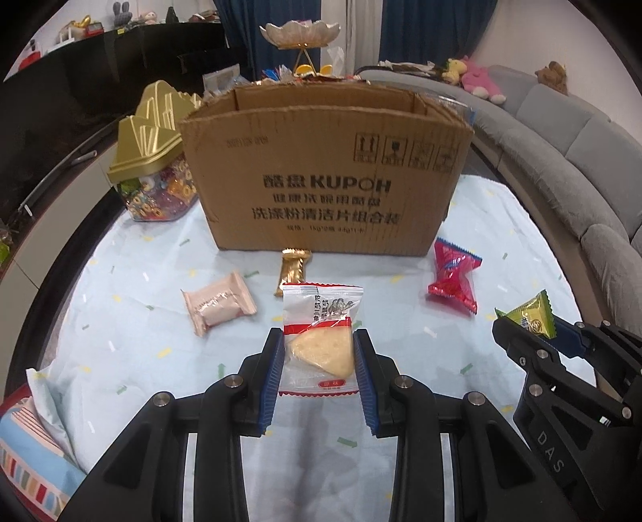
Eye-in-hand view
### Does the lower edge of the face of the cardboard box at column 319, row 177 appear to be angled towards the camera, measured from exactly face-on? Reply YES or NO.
NO

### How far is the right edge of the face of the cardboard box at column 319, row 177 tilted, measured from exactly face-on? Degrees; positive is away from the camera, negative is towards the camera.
-3

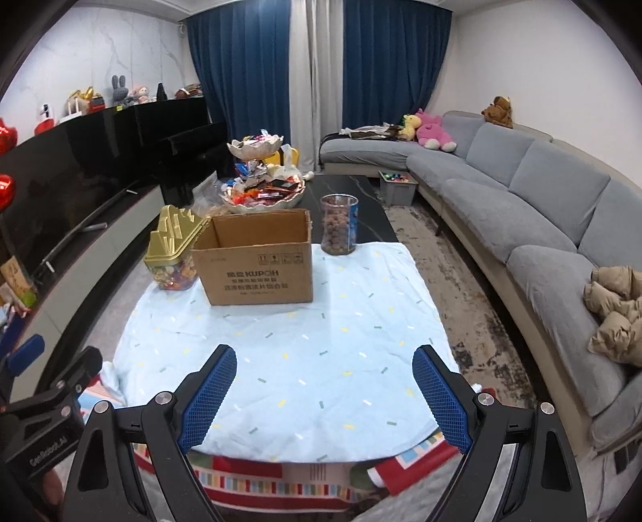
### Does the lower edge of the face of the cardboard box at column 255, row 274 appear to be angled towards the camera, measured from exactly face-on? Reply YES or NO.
NO

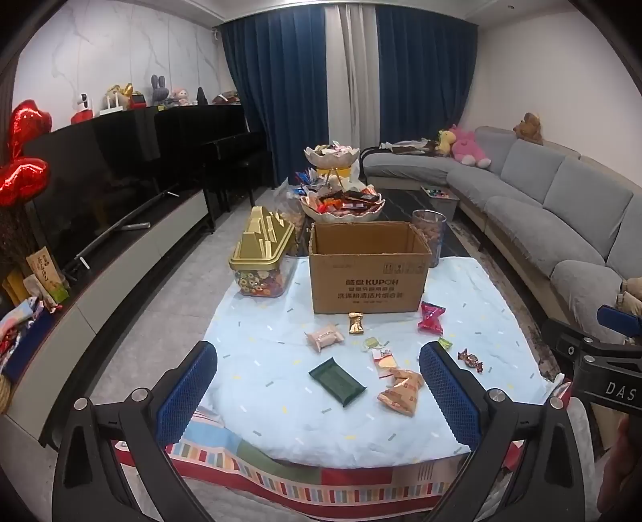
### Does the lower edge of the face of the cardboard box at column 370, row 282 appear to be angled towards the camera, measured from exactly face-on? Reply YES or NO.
NO

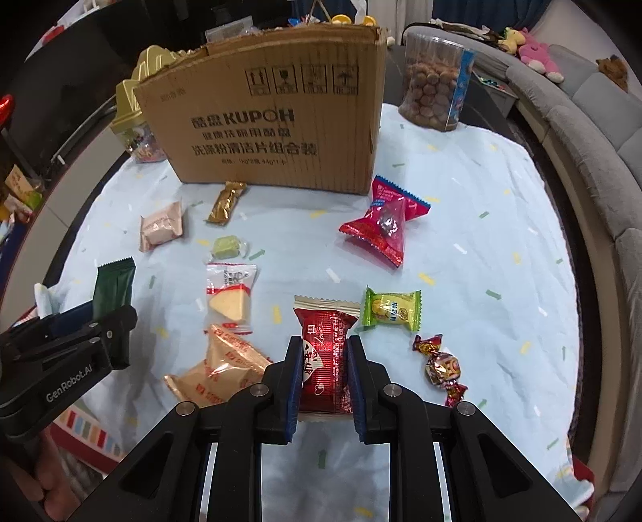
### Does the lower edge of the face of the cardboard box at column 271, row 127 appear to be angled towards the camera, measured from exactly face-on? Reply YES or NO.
NO

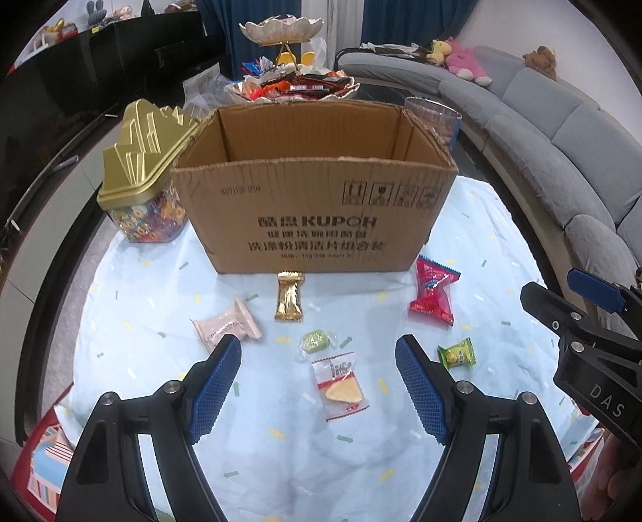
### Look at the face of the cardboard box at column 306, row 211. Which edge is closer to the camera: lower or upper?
the upper edge

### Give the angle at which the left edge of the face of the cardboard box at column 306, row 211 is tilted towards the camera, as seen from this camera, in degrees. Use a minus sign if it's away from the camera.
0

